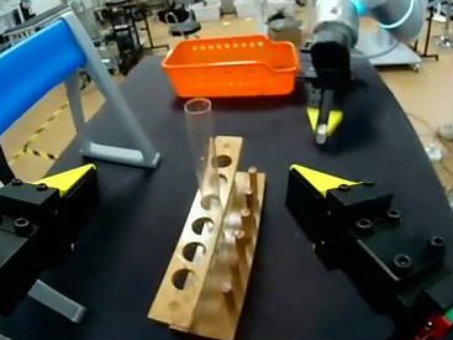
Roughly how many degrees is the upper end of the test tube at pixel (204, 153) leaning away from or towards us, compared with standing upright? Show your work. Ends: upper (194, 98); lower (214, 208)
Axis, lower to upper (right, down, forward): (-0.07, -0.66, -0.75)
Up: (-0.10, -0.66, -0.75)
Result: towards by 1°
